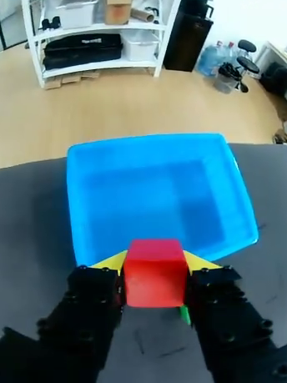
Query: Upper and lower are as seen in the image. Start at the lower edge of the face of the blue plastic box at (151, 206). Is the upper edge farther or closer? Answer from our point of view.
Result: Farther
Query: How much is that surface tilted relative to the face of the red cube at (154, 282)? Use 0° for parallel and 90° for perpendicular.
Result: 18°
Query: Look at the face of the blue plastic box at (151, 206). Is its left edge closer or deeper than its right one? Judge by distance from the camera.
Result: Closer
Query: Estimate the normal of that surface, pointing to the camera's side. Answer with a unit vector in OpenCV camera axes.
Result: x=0.14, y=-0.30, z=-0.94
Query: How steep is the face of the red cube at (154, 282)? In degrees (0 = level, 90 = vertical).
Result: 19°
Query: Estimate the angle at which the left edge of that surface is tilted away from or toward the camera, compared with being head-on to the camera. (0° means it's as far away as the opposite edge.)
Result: 0°
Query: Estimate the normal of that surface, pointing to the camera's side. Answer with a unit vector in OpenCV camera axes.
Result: x=-0.06, y=-0.06, z=-1.00
